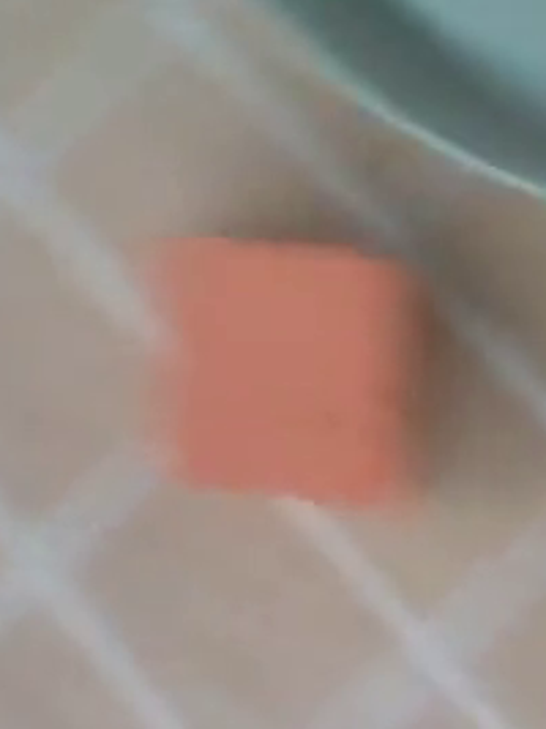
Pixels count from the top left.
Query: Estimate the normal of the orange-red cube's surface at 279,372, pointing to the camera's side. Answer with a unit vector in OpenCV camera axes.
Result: (-0.09, 0.04, -1.00)
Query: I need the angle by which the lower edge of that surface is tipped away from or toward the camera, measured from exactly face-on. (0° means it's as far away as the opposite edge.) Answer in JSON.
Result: {"direction": "away", "degrees": 2}
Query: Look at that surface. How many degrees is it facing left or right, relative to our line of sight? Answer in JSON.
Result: {"direction": "left", "degrees": 5}
